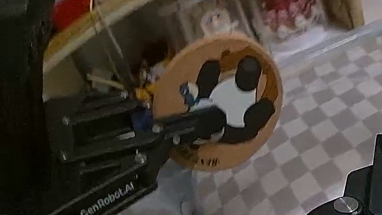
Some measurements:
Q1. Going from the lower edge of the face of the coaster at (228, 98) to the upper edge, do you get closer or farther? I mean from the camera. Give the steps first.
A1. Normal (right, down, forward): [0.28, 0.40, -0.87]
Result: Closer

